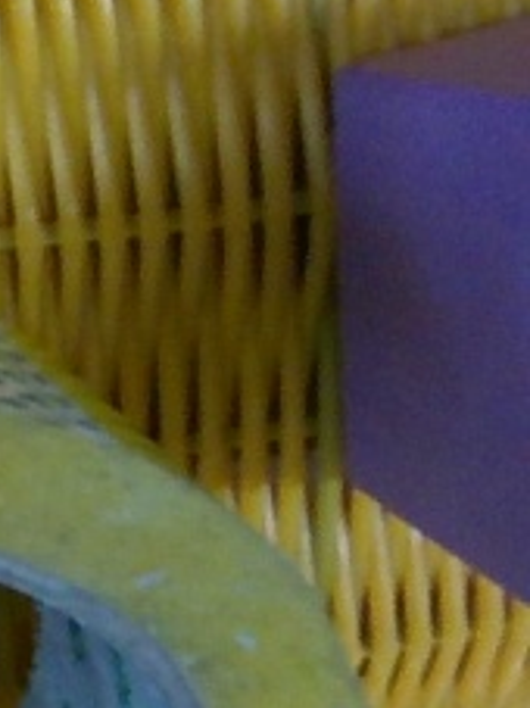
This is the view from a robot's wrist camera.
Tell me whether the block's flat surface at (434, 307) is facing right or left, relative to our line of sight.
left
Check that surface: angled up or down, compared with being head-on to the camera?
down
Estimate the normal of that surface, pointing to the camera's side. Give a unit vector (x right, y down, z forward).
[-0.87, 0.20, -0.45]
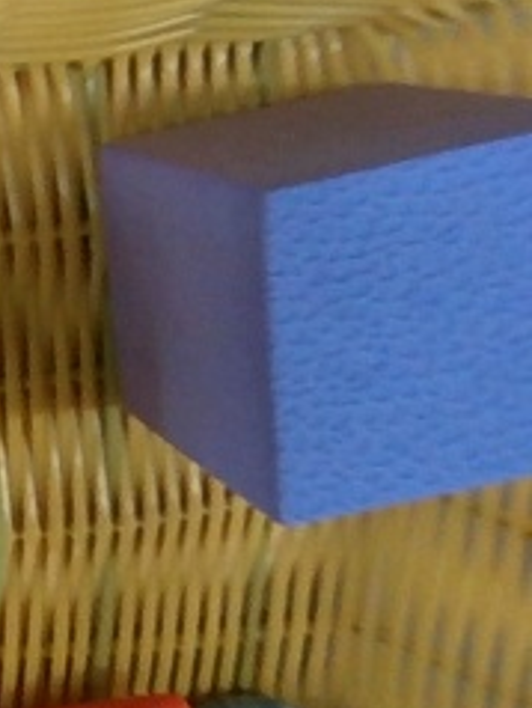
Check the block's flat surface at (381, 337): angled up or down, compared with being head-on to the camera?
down
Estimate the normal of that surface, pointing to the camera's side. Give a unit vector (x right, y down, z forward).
[0.48, 0.28, -0.83]
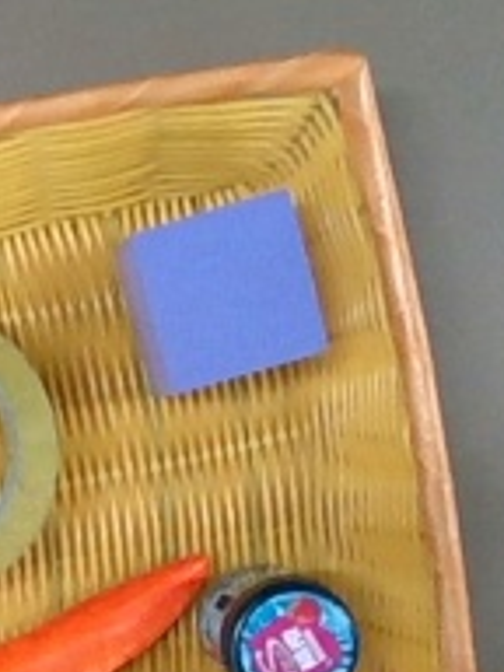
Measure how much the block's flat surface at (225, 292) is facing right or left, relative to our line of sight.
9 degrees right
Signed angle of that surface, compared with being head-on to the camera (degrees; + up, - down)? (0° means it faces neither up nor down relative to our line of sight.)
5
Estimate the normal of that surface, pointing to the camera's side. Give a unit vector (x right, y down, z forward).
[0.17, -0.06, -0.98]
